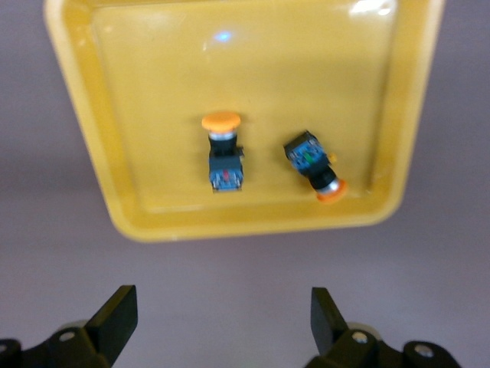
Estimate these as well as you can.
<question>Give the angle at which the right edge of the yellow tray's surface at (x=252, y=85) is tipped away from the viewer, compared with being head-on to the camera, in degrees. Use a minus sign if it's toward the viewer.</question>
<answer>3</answer>
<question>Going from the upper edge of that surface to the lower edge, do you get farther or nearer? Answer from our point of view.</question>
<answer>Farther.</answer>
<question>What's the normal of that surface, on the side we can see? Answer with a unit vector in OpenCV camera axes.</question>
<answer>x=0.03, y=0.46, z=-0.88</answer>
